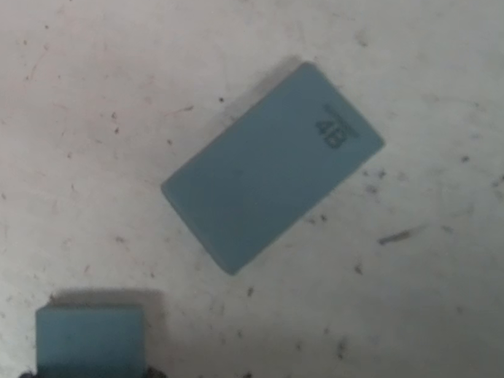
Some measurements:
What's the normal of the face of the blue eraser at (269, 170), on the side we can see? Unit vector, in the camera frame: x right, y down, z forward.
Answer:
x=0.24, y=-0.10, z=-0.97
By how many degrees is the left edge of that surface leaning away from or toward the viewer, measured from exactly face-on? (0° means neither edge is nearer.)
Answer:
16 deg toward the viewer
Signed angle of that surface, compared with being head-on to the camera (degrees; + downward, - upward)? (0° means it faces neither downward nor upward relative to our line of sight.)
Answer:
-8
